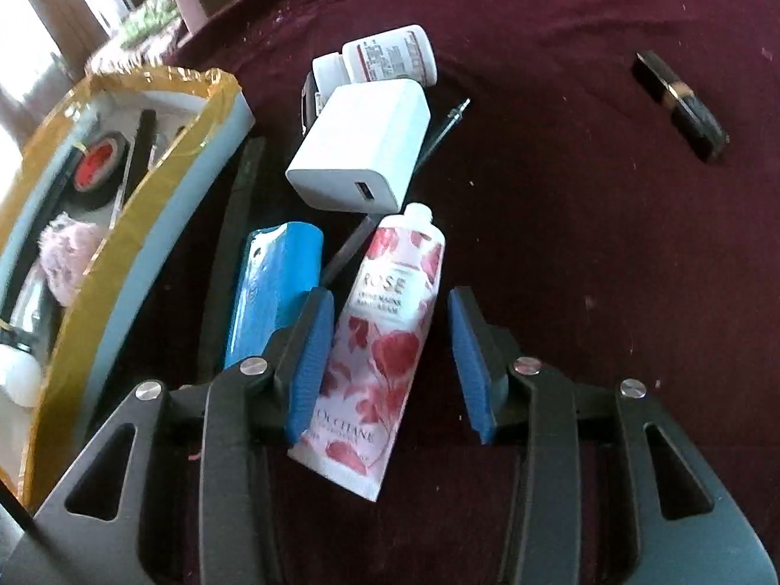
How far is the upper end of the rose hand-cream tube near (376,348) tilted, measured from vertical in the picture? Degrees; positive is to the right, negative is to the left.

17

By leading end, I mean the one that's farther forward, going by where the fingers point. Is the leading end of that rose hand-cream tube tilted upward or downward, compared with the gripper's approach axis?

up

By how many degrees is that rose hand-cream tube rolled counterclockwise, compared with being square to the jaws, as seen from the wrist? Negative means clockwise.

-20

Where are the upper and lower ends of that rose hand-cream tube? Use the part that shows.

(419,204) and (330,489)

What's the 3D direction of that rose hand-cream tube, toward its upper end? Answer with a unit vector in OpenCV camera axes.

[0.29, -0.95, 0.09]

